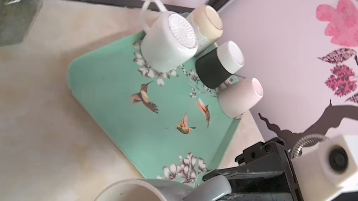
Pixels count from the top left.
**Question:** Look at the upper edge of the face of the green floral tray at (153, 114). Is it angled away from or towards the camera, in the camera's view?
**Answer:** away

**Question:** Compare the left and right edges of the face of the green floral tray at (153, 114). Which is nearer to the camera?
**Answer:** left

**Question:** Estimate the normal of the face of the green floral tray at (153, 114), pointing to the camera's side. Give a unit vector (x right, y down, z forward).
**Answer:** x=0.64, y=-0.42, z=-0.65

